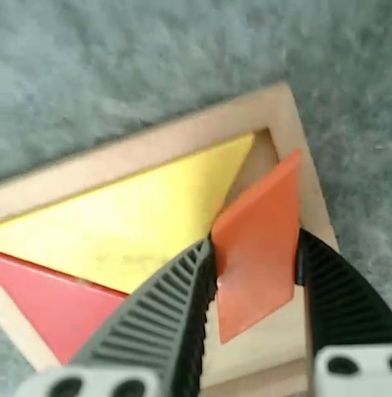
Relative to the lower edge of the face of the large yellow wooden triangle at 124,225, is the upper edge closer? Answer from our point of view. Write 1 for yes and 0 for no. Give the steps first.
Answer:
Normal (right, down, forward): [-0.07, 0.36, -0.93]
Result: 1
